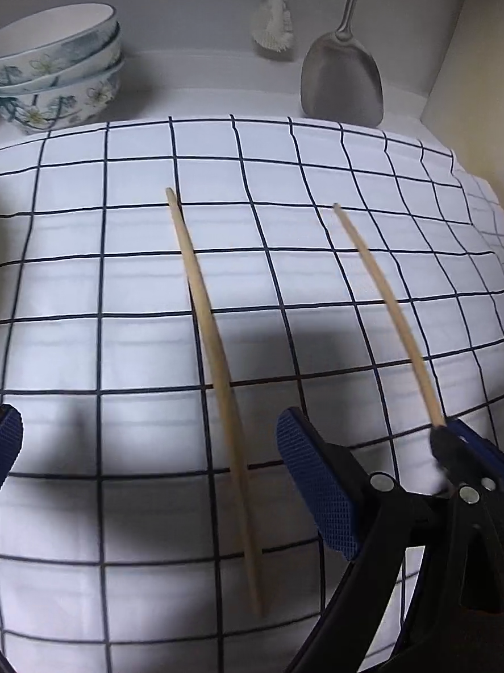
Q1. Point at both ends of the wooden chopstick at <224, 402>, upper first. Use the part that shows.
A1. <171, 186> and <261, 616>

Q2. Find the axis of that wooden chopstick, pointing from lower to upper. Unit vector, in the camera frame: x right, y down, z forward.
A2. (-0.26, -0.89, 0.36)

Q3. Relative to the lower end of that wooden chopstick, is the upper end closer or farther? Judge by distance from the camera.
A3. farther

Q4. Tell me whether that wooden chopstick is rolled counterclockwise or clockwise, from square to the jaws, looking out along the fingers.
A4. counterclockwise

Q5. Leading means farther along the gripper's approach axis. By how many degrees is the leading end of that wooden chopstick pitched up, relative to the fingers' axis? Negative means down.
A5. 46

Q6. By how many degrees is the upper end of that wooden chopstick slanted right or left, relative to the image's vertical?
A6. left by 12°

